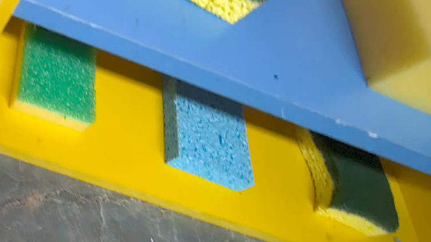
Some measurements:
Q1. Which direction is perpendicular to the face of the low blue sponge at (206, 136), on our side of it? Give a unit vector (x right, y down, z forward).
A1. [0.70, -0.44, -0.56]

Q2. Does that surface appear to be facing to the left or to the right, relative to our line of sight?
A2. right

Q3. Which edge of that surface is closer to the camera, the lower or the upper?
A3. lower

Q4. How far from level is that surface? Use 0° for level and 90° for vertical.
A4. 0°

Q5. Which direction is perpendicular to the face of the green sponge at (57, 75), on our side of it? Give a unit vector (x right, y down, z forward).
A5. [0.70, -0.43, -0.57]

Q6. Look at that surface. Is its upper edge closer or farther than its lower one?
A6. farther

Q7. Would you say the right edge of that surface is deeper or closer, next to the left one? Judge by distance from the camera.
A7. deeper

